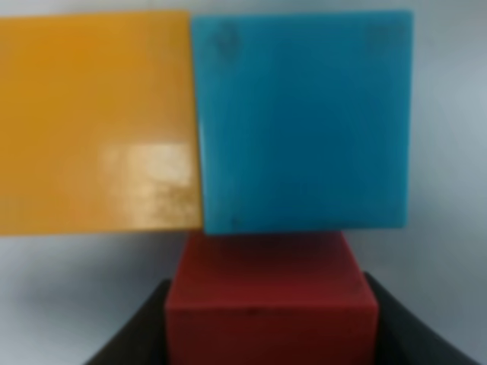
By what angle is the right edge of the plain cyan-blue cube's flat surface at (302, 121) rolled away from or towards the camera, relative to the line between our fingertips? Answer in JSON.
{"direction": "towards", "degrees": 2}

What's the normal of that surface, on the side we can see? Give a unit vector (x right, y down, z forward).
(-0.01, 0.14, -0.99)

